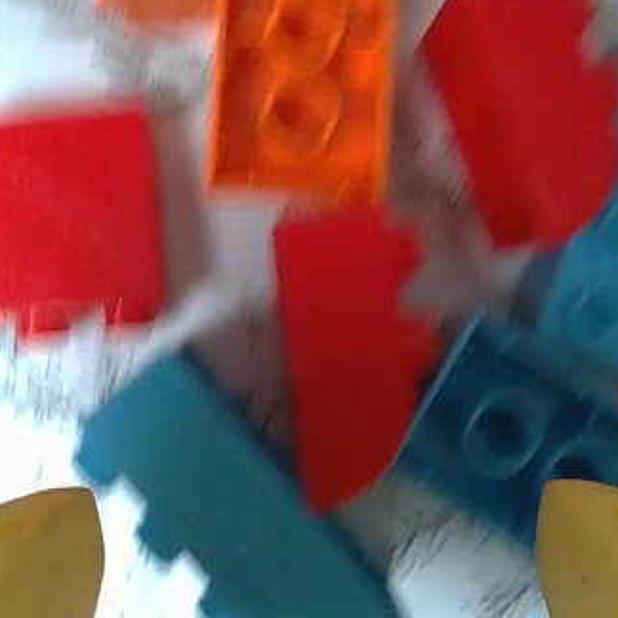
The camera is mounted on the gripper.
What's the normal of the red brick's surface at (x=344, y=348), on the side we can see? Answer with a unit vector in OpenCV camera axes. (0.07, 0.00, -1.00)
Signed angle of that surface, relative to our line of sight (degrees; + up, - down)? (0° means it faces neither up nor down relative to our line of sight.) -3
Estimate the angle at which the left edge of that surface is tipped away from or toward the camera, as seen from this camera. 7° toward the camera
